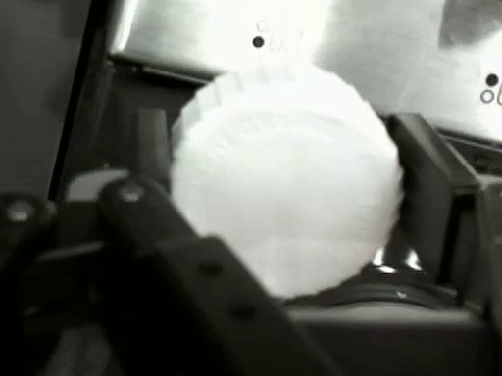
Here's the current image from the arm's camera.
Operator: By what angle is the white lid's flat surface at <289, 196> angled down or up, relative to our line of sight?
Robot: 15° down
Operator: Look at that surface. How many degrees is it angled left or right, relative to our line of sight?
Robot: 4° right
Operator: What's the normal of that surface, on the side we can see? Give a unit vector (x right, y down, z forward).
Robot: [0.02, 0.26, -0.97]
